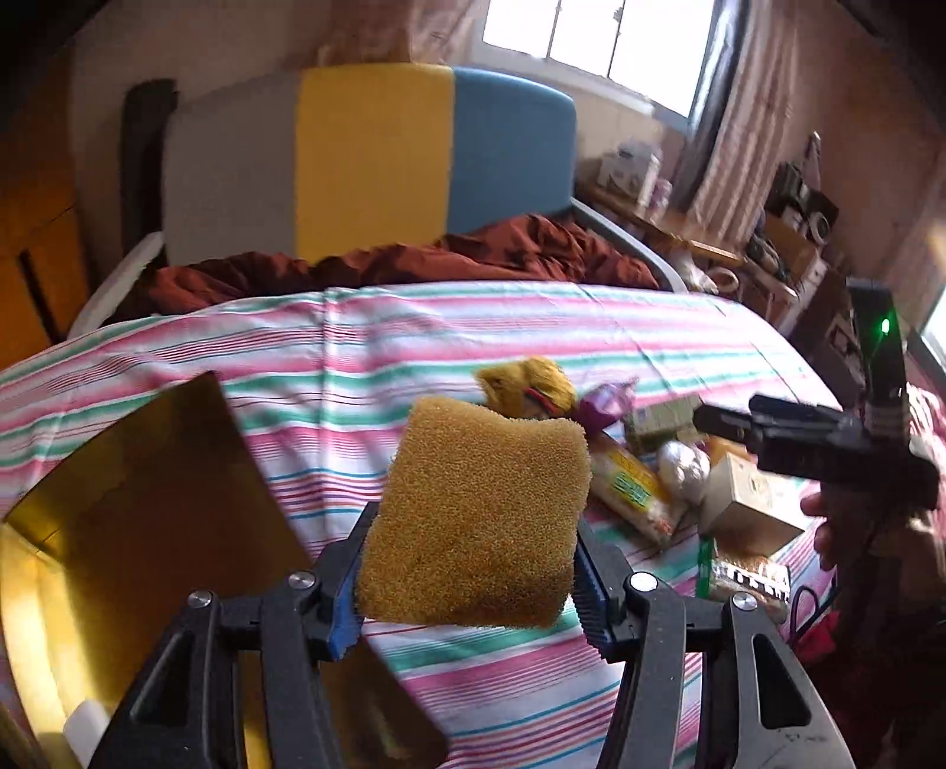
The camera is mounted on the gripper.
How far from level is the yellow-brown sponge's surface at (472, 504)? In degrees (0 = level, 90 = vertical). 10 deg
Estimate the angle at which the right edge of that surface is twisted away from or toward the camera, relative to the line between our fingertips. 2 deg away
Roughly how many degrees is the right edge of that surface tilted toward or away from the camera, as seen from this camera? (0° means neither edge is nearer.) 4 deg away
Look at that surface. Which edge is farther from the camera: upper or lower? upper
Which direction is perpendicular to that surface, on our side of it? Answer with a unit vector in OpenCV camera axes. (0.06, -0.62, -0.78)
